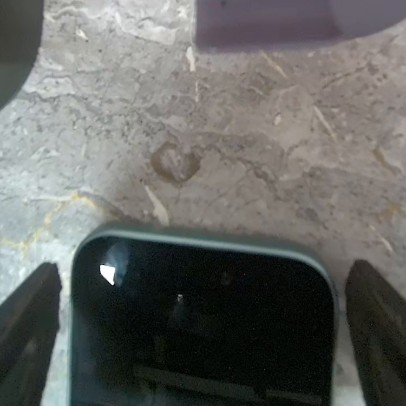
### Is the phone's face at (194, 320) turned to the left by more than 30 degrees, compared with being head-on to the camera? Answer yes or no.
No.

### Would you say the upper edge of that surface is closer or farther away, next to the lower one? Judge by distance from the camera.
Closer.

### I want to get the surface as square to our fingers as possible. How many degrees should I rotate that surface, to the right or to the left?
Turn it right by 10 degrees.

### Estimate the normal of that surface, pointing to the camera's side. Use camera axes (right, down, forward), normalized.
[-0.18, 0.34, -0.92]

